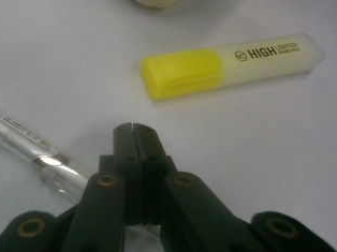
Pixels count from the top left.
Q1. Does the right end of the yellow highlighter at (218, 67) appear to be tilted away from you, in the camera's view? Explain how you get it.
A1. Ends: right (323, 47); left (142, 82)
Axis, left to right (right, down, forward): [0.86, -0.22, 0.46]
Result: yes

